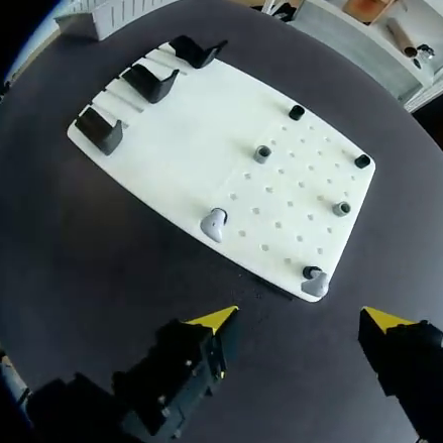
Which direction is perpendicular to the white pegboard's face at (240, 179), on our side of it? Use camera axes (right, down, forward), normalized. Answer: (0.03, -0.19, -0.98)
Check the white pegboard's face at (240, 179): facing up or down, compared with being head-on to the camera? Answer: up
